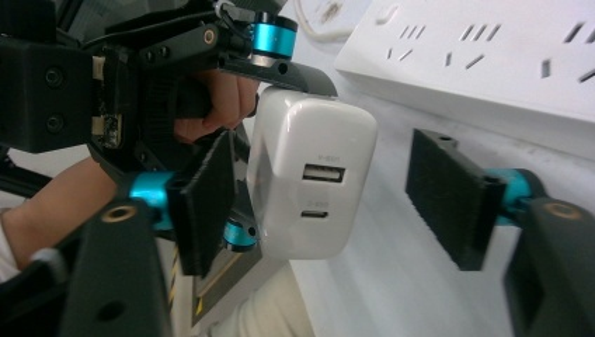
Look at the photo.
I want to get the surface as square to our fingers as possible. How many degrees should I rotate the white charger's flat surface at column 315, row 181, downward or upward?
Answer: Turn it 1° upward
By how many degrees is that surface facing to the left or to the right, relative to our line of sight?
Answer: 11° to the right
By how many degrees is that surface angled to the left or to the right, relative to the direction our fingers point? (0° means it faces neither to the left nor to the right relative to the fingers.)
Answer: 6° to the right
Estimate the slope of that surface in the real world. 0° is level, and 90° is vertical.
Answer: 74°
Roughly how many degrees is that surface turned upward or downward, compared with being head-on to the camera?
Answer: 22° downward
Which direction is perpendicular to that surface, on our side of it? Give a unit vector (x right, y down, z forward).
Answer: x=0.12, y=0.33, z=-0.94
